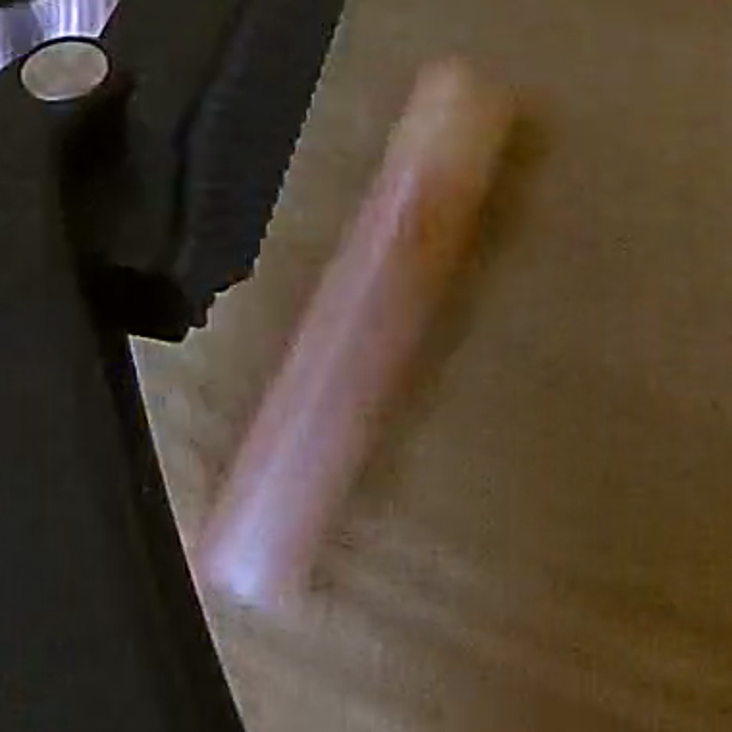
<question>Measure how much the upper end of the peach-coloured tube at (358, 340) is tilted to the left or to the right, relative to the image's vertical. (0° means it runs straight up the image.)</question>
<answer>26° right</answer>
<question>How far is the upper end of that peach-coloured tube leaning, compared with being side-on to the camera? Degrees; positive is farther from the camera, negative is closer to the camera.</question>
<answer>1</answer>
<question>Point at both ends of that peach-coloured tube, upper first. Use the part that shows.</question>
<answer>(486, 71) and (230, 600)</answer>
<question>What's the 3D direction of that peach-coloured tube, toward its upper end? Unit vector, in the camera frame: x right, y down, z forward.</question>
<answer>x=0.42, y=-0.91, z=0.00</answer>
